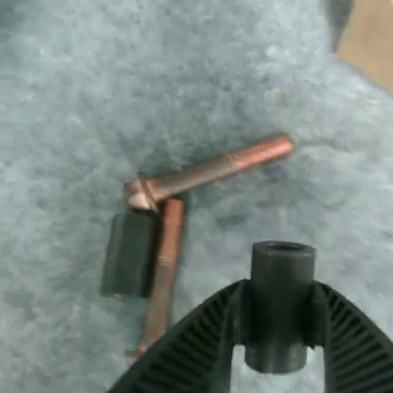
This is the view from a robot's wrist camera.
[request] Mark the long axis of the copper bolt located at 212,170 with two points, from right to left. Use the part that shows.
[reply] 291,142 and 127,200
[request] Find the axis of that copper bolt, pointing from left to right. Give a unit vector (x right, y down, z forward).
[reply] x=0.93, y=-0.36, z=0.04
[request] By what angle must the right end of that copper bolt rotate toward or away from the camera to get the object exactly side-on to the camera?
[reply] Turn it 6° toward the camera
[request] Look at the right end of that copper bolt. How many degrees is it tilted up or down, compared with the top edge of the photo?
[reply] 19° up
